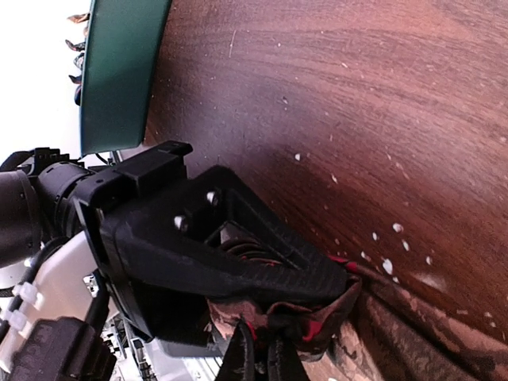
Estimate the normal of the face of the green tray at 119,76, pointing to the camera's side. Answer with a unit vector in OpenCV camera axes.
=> [0.59, 0.62, -0.52]
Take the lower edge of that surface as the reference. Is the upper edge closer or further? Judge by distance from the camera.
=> Closer.
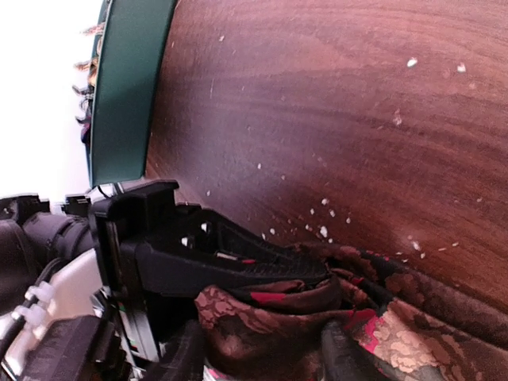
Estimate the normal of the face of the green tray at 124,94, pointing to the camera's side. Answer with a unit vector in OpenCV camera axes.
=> [0.63, 0.50, -0.59]
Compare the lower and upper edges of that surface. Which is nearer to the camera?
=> Upper.
